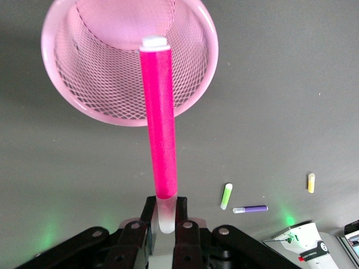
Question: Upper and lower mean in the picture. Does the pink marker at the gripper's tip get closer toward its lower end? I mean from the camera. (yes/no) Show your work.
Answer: Ends: lower (x=169, y=232); upper (x=153, y=35)
Axis, upper to lower (right, down, forward): [0.02, 0.83, 0.55]
Result: No

